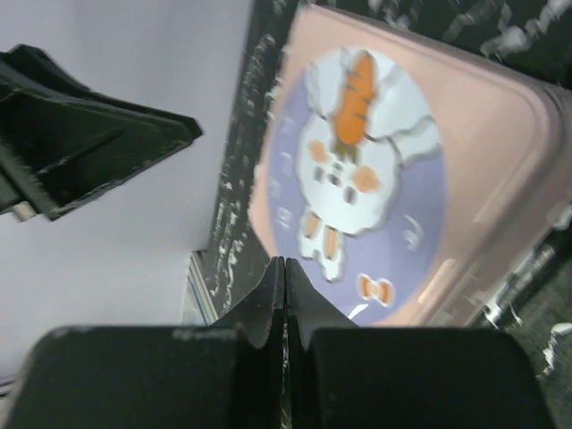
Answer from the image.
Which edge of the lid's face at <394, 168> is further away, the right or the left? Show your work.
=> Normal (right, down, forward): x=-0.86, y=0.05, z=-0.51
Result: The left edge
